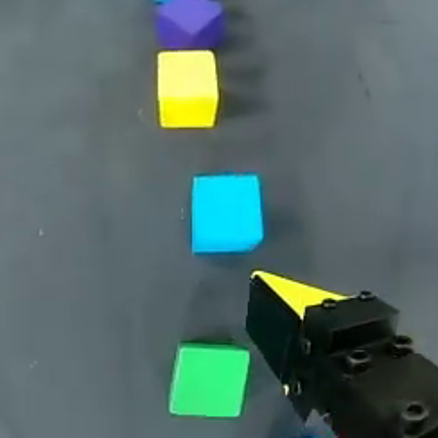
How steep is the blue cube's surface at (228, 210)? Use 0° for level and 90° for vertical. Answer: 1 degree
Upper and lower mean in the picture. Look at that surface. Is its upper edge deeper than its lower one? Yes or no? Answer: yes
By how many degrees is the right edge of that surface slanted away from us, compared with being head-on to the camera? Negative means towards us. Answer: 8
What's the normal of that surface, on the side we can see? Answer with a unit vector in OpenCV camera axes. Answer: (0.11, -0.23, -0.97)
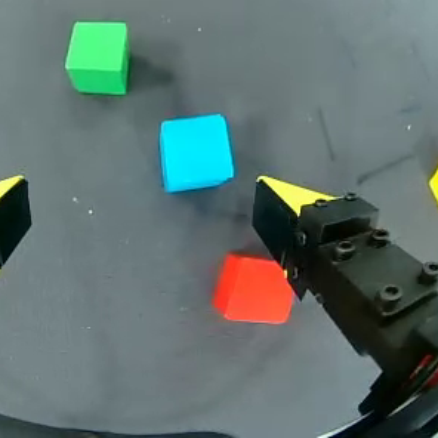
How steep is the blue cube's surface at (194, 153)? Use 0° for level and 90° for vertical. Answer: 0 degrees
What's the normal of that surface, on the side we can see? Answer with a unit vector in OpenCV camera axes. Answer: (0.20, -0.01, -0.98)
